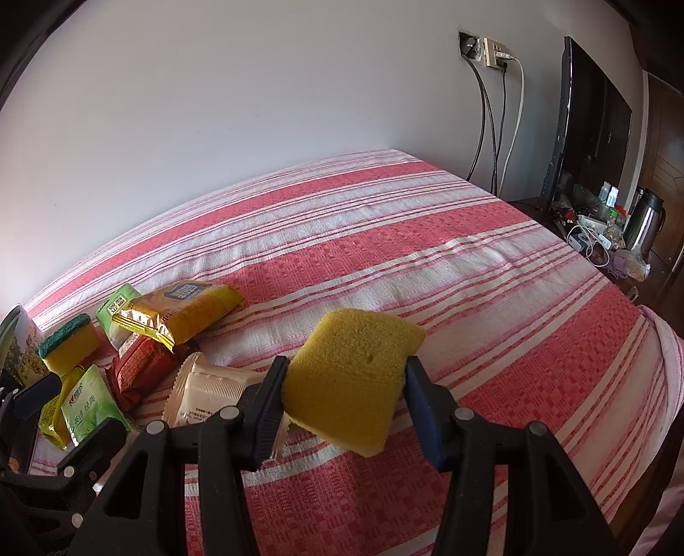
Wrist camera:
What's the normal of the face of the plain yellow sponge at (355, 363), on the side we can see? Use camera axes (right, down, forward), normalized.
(0.02, -0.73, -0.68)
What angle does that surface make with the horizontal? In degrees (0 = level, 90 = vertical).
7 deg.
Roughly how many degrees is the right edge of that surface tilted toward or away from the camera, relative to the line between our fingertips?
2 deg away from the camera.
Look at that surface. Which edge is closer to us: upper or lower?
The lower edge.
